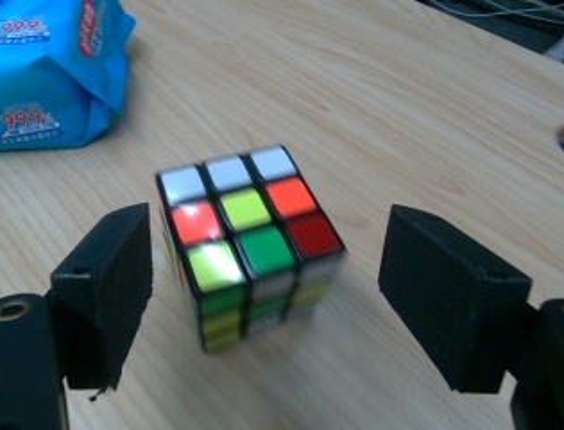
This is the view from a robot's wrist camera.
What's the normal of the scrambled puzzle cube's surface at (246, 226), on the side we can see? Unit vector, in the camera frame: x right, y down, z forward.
[0.15, -0.58, -0.80]

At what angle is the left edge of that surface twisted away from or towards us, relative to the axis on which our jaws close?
towards us by 2°

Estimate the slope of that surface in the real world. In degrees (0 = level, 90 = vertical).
1°

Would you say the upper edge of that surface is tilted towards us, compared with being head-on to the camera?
no

